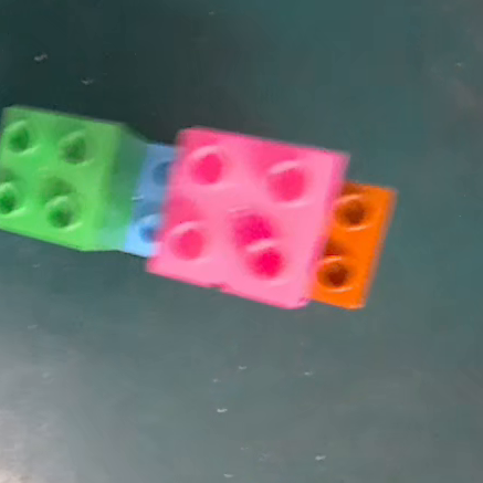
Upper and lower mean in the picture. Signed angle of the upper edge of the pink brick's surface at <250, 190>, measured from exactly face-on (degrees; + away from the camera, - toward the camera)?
-4
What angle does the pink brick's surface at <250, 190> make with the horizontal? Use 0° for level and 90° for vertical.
27°
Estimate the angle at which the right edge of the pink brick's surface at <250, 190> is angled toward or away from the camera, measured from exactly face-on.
away from the camera by 8°
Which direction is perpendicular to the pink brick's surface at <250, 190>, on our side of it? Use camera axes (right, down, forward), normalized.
(0.13, 0.13, -0.98)
